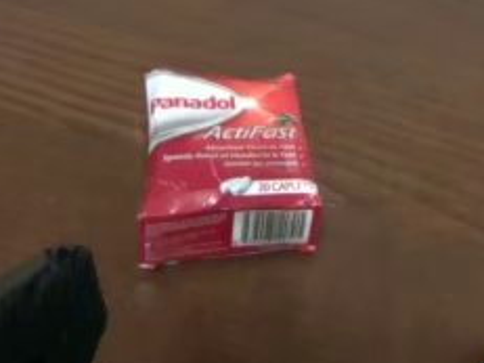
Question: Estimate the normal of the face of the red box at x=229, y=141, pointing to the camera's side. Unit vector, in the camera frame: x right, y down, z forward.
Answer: [0.08, -0.67, -0.73]

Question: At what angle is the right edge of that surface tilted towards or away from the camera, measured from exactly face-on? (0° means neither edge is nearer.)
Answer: 6 degrees away from the camera

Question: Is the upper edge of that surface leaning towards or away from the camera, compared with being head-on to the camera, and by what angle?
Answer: 46 degrees away from the camera

